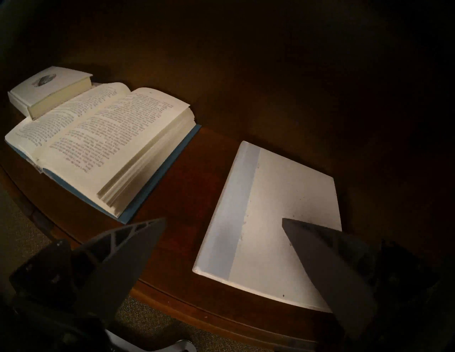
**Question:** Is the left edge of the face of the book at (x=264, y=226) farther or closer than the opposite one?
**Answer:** closer

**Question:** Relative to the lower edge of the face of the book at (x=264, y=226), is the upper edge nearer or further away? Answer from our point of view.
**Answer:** further away

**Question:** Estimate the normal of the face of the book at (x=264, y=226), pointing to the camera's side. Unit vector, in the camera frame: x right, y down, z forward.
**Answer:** x=0.24, y=-0.62, z=-0.75

